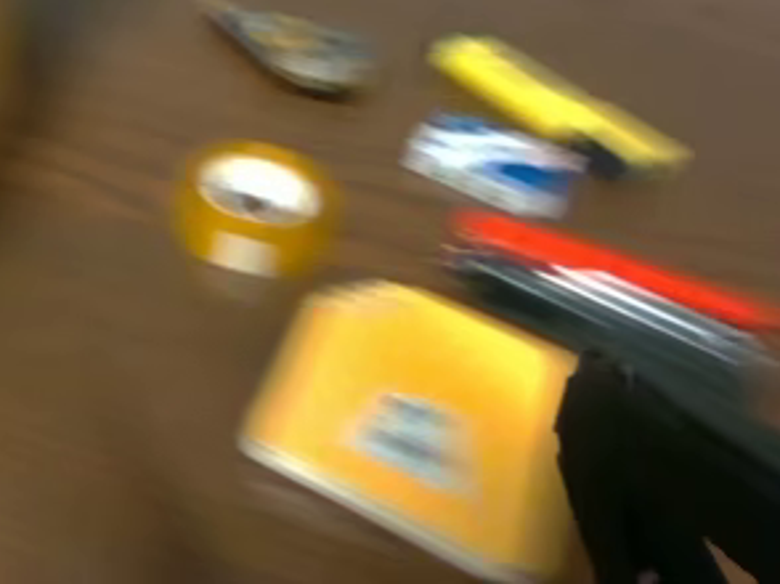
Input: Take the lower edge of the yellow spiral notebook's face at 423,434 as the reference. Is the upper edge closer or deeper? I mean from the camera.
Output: Deeper.
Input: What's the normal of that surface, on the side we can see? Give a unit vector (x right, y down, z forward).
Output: (0.22, -0.61, -0.76)
